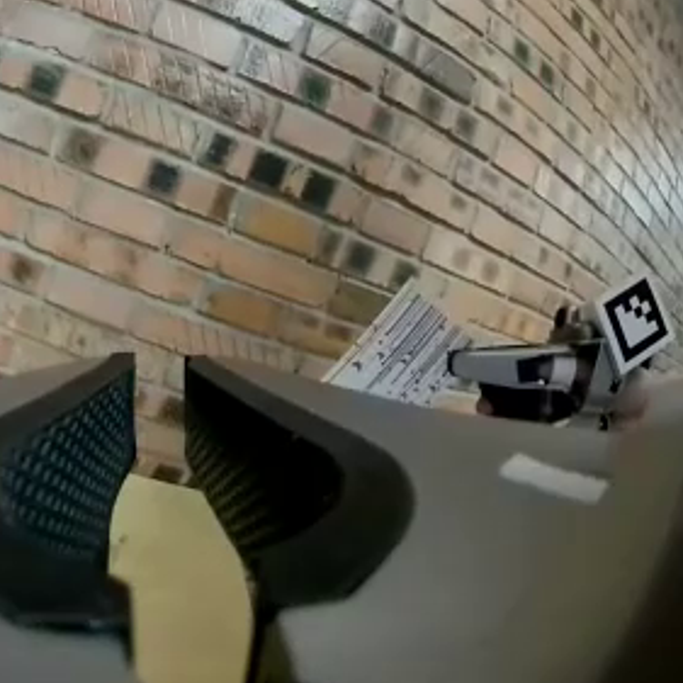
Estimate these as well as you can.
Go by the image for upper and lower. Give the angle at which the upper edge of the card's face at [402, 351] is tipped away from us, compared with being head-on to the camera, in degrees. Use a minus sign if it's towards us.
-5
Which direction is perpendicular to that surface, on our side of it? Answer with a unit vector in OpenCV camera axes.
[0.07, 0.07, -1.00]
